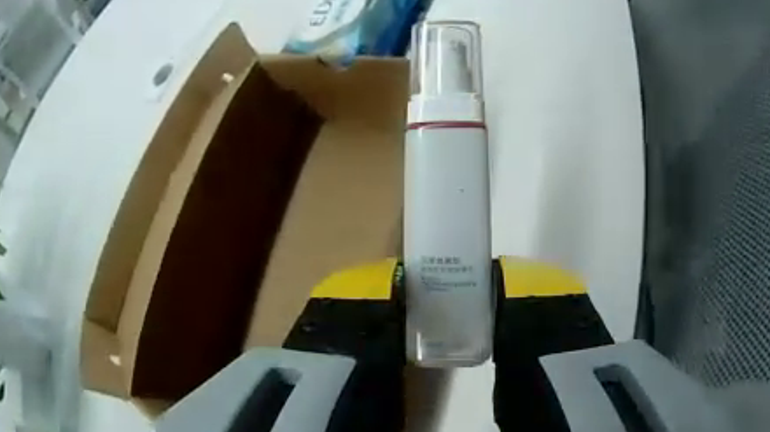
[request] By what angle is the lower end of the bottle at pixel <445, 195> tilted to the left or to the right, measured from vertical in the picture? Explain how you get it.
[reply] Ends: lower <447, 366>; upper <442, 21>
Result: 1° to the right.
